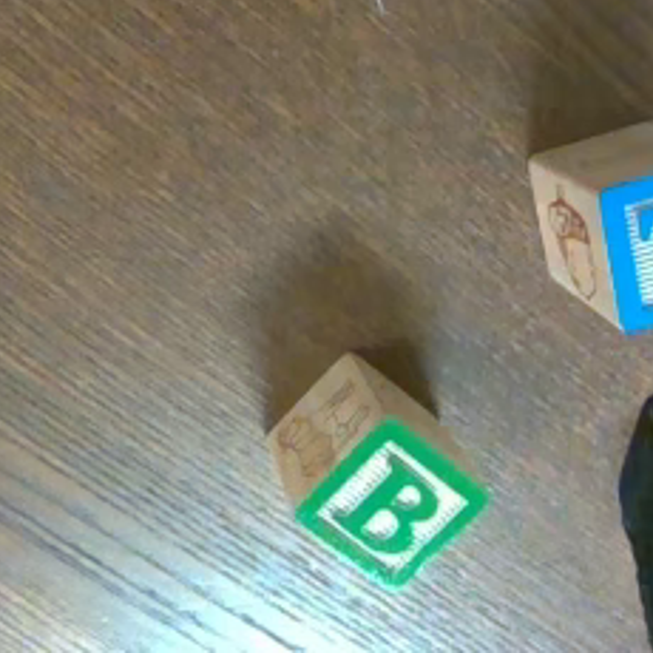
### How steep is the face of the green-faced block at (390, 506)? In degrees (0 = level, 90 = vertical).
1 degree

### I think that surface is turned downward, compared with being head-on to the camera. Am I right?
yes

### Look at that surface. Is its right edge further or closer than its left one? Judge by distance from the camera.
further

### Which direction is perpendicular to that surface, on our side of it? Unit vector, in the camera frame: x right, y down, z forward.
[0.20, 0.38, -0.90]

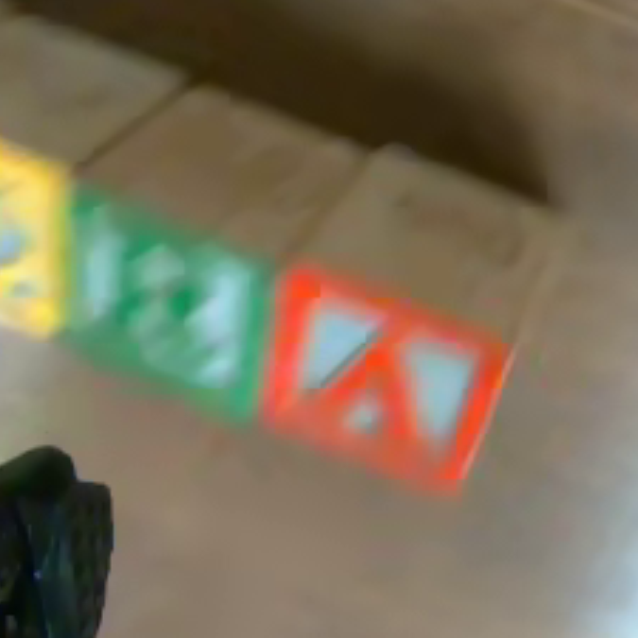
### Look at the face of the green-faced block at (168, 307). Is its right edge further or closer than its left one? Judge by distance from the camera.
closer

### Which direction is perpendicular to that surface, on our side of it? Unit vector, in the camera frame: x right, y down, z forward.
[-0.42, 0.59, -0.69]

